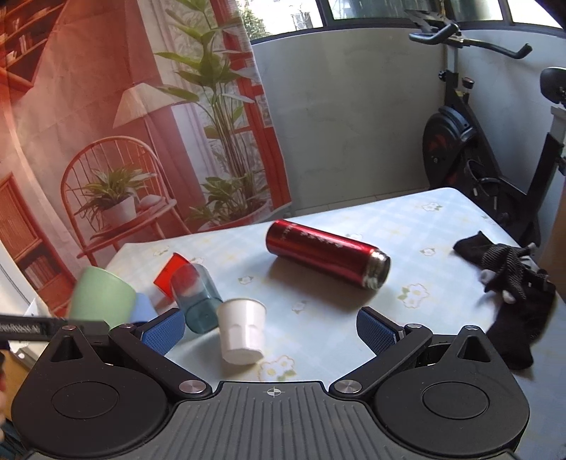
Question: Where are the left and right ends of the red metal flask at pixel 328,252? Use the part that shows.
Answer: 267,231 and 388,273

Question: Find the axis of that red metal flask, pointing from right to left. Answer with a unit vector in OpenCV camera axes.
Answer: (-0.72, -0.23, 0.65)

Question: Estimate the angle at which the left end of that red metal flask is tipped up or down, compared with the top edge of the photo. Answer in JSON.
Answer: {"direction": "up", "degrees": 19}

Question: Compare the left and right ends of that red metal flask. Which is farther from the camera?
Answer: Left

